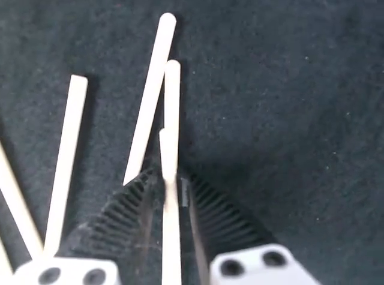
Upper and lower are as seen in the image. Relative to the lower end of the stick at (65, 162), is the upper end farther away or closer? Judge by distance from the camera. Closer.
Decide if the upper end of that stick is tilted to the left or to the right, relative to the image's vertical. Right.
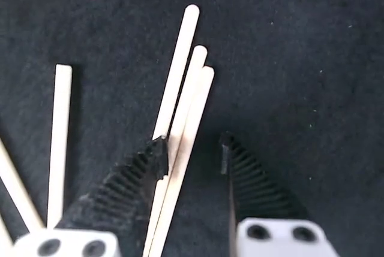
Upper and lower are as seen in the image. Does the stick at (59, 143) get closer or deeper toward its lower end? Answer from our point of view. Deeper.
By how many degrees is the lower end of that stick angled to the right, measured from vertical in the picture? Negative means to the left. -3
